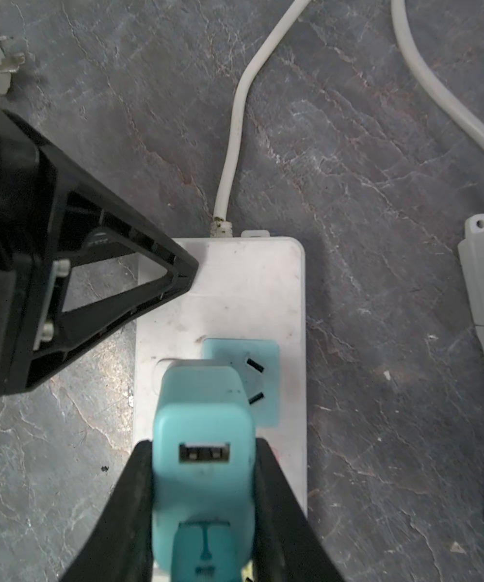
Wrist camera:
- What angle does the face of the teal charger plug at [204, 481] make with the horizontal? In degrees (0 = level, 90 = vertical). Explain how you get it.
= Normal (right, down, forward): [0.13, -0.10, -0.99]
Up: [-0.04, -0.07, -1.00]
Result: 10 deg
